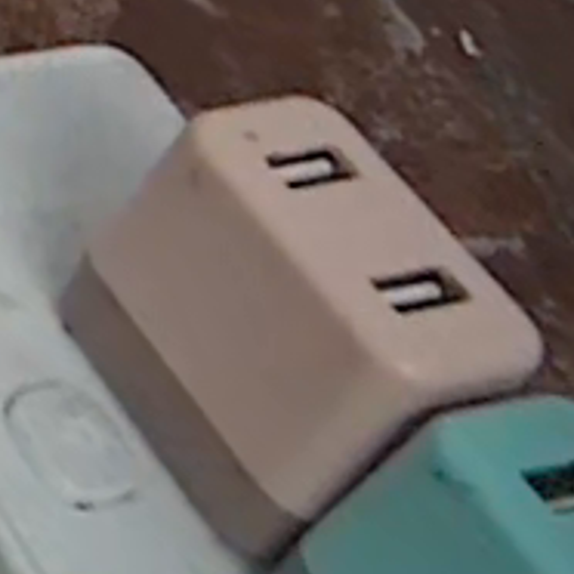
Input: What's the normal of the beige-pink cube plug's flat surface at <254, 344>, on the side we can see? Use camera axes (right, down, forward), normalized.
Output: (-0.66, 0.23, -0.72)
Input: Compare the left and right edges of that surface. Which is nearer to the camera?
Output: Right
